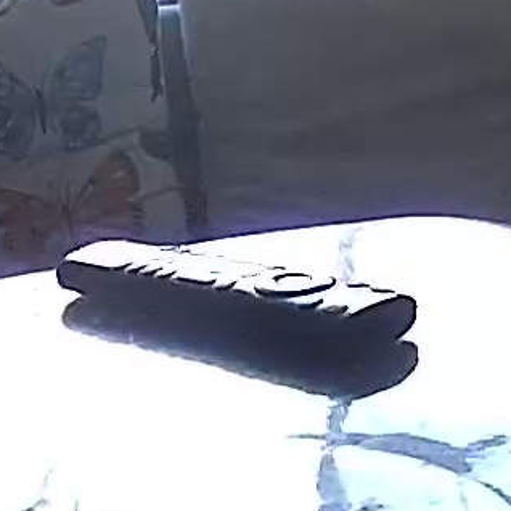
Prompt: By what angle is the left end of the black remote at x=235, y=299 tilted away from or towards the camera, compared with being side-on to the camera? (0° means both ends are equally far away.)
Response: 43 deg away

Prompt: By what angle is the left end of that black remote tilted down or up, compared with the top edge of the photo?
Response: 8 deg up

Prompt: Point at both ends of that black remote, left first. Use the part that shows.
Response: x=56, y=278 and x=414, y=326

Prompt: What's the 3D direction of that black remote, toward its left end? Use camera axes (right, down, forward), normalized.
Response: x=-0.75, y=-0.09, z=0.66

